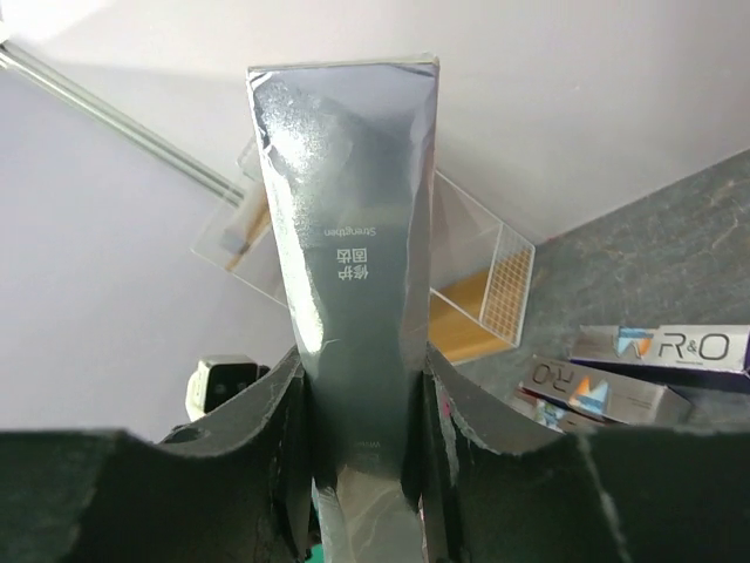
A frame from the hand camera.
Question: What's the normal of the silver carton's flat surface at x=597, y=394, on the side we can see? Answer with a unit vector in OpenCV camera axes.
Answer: x=-0.81, y=-0.49, z=-0.32

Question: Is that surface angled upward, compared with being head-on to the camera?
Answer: Yes

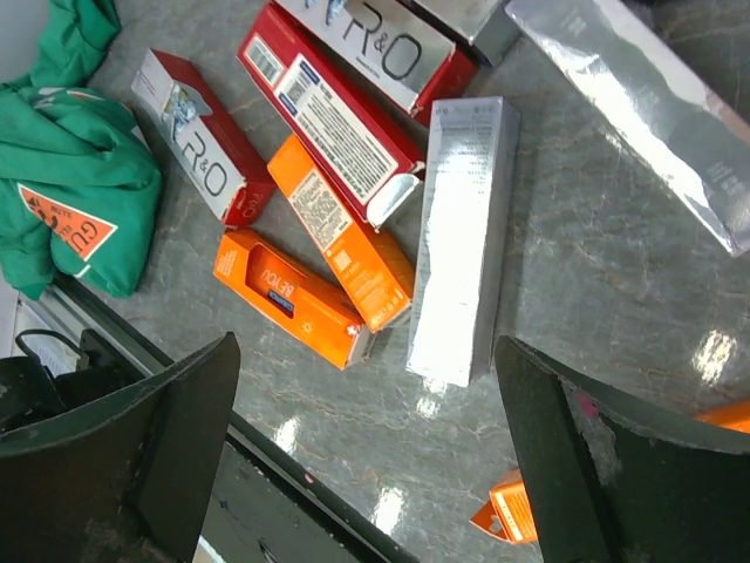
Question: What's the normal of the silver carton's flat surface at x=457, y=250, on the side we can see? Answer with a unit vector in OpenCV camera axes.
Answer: x=-0.54, y=0.05, z=-0.84

